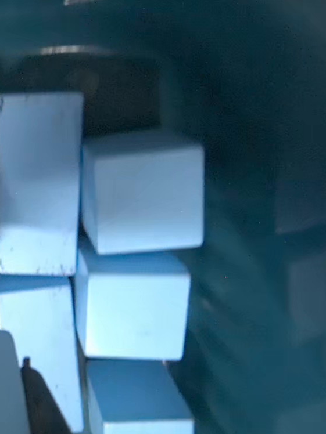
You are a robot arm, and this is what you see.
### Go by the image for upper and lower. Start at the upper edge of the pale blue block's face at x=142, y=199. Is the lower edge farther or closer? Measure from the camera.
Farther

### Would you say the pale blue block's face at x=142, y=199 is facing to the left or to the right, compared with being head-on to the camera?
Right

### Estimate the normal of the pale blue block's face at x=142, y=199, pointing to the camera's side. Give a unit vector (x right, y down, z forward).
[0.32, 0.36, -0.87]

